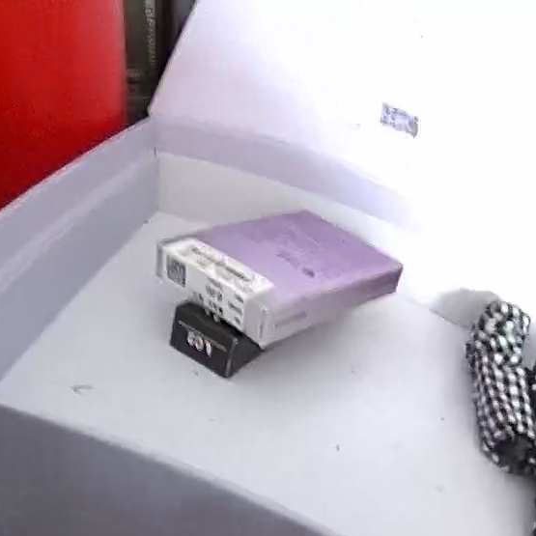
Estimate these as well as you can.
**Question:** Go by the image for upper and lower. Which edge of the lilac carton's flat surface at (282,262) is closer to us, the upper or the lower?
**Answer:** Lower.

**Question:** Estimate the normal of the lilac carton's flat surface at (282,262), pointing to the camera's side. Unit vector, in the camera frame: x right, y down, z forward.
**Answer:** [0.21, -0.86, -0.46]

